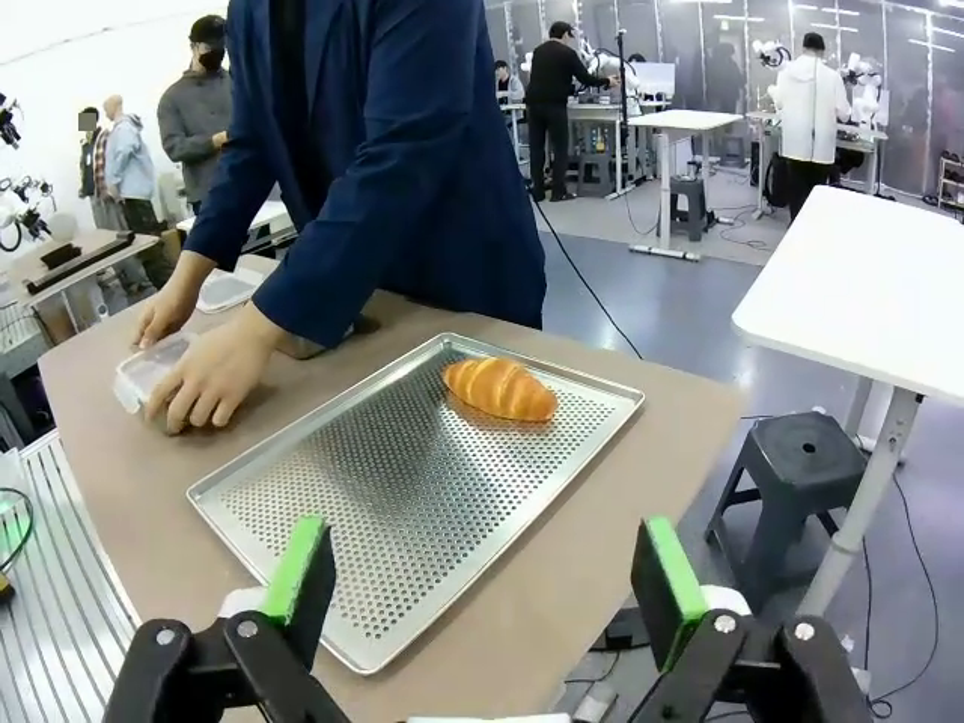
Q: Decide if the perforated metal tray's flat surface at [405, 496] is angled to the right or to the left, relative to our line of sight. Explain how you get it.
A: Normal (right, down, forward): [-0.10, -0.86, -0.50]
Result: to the left
